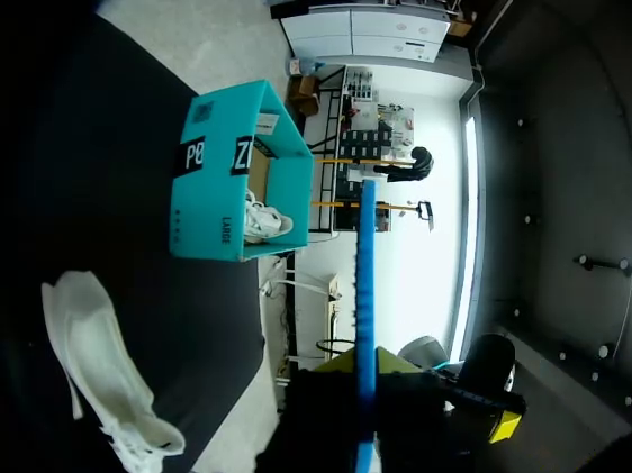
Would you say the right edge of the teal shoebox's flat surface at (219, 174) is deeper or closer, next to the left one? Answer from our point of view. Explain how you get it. Normal (right, down, forward): (-0.21, 0.02, -0.98)
Result: closer
